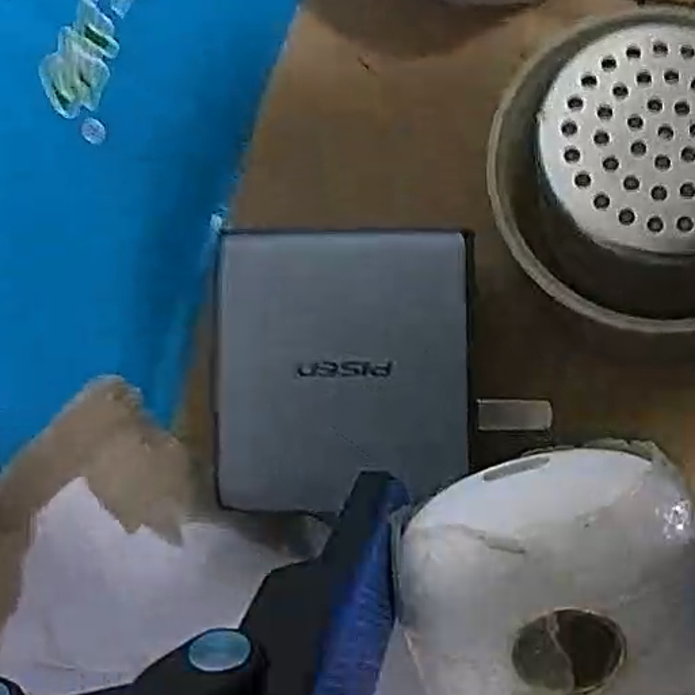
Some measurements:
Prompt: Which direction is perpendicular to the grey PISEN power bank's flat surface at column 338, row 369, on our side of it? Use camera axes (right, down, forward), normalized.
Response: (-0.14, -0.07, -0.99)

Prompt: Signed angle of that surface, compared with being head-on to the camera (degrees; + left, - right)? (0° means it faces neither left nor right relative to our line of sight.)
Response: 8

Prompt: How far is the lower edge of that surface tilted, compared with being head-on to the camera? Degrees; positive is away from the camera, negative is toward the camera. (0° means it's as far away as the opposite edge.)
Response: -2

